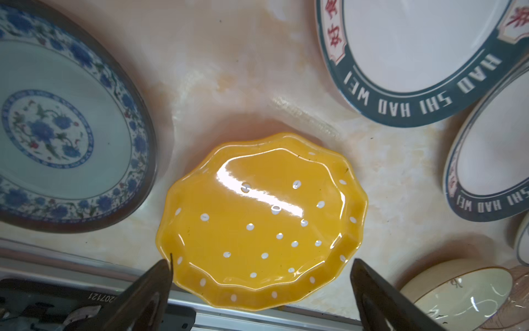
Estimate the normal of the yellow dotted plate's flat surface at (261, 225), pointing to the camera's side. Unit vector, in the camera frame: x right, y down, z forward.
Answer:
[0.15, 0.44, -0.89]
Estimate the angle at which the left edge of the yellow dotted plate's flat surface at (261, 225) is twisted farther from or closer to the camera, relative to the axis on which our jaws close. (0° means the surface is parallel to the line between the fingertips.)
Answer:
7 deg closer
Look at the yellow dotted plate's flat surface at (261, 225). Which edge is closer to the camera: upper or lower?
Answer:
Upper
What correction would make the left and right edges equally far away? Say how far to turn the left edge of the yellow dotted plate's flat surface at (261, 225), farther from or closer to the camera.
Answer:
Turn it 11 deg farther from the camera
